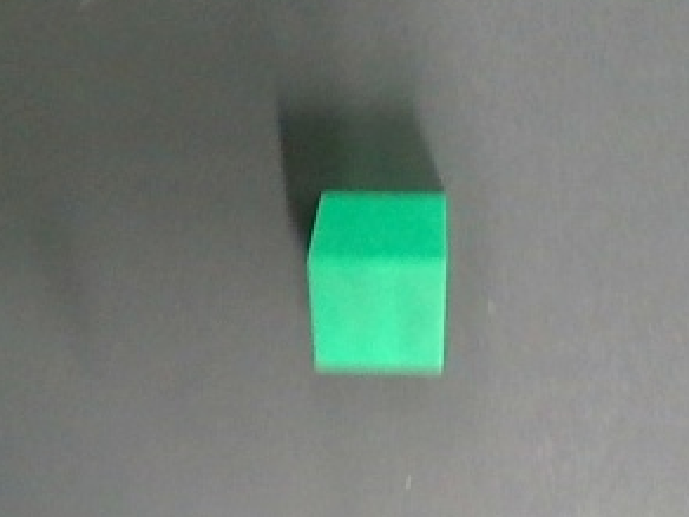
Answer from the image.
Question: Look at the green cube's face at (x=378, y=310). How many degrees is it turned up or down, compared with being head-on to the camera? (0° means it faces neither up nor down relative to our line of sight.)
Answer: Down by 33 degrees.

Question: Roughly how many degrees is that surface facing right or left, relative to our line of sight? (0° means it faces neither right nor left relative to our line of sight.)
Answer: Left by 5 degrees.

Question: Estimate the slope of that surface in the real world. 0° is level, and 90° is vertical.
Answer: 2 degrees.

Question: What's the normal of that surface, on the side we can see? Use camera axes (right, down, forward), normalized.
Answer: [-0.10, 0.50, -0.86]

